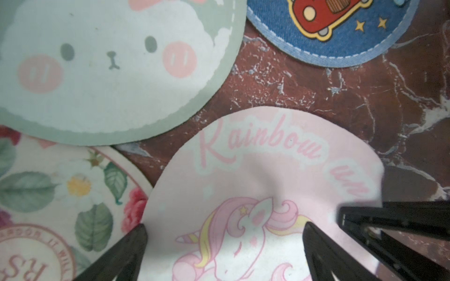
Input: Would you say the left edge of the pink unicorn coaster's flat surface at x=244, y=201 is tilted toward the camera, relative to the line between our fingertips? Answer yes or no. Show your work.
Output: Normal (right, down, forward): x=0.18, y=0.03, z=-0.98
Line between the fingertips: x=1.00, y=0.00, z=0.00
Result: Yes
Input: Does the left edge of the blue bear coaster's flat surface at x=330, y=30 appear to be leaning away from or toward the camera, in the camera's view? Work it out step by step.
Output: Normal (right, down, forward): x=0.16, y=0.02, z=-0.99
Result: Toward
